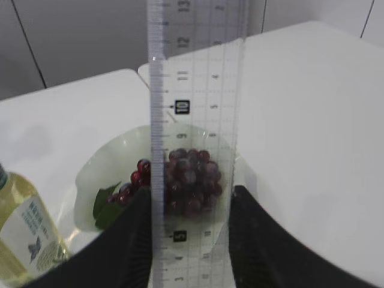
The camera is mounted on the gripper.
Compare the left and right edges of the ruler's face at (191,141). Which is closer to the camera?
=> The left edge.
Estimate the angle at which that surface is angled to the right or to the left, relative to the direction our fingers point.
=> 8° to the right.
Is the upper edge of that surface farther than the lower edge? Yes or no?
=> No.
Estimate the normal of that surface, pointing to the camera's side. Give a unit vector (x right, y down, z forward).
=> x=0.17, y=0.32, z=-0.93
